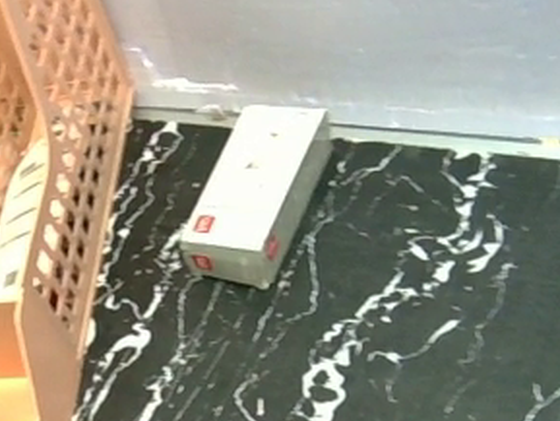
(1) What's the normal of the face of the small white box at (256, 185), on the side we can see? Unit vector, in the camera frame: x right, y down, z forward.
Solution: [-0.16, -0.64, -0.76]
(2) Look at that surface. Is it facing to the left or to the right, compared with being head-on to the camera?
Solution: To the left
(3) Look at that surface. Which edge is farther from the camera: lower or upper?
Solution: The upper edge
